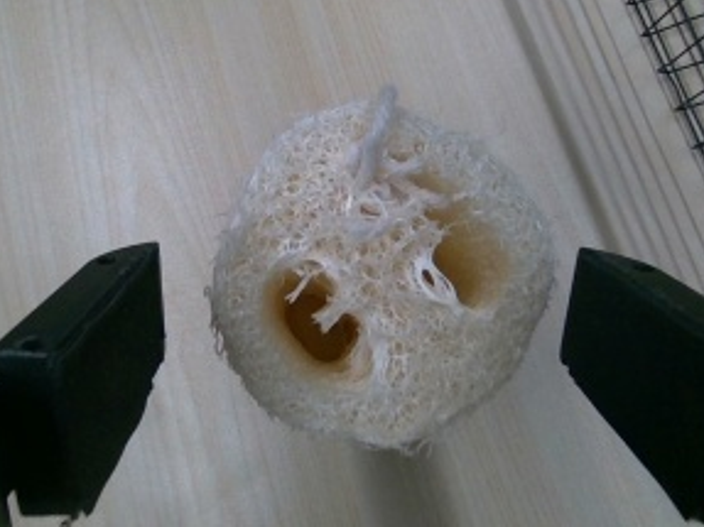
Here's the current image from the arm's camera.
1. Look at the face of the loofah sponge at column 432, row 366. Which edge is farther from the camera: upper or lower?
Lower
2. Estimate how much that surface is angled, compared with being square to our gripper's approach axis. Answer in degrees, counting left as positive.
2
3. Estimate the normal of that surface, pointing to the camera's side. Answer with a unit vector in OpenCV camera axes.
(0.05, 0.10, -0.99)
